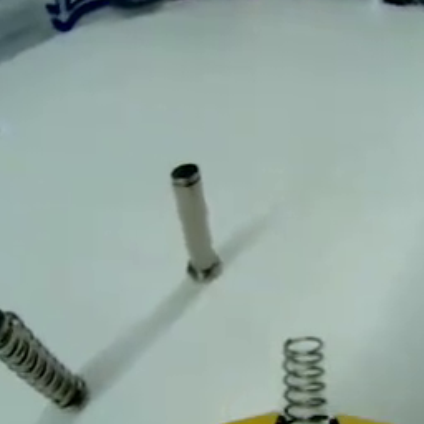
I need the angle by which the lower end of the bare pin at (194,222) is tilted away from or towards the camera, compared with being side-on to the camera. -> away from the camera by 44°
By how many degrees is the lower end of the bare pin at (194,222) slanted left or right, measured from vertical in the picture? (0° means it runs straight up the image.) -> right by 13°
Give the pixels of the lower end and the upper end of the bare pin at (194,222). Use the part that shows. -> (208,279) and (182,164)
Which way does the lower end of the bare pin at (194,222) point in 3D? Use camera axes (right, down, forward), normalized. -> x=0.13, y=0.74, z=0.66
